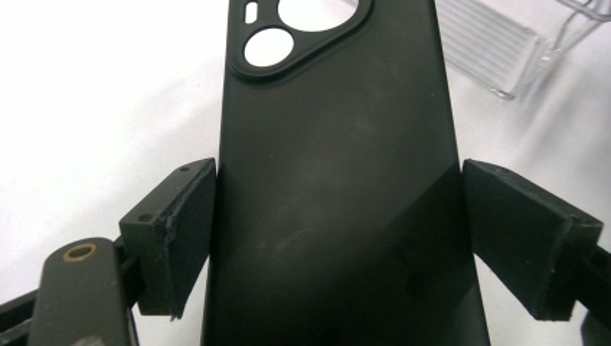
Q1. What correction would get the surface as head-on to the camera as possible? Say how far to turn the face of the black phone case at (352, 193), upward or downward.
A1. Turn it down by 14°

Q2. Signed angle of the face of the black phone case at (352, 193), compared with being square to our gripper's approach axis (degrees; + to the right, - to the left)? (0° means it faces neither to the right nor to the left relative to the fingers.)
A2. -5

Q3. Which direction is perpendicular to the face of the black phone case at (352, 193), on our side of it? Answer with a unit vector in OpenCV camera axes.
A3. (-0.07, -0.31, -0.95)

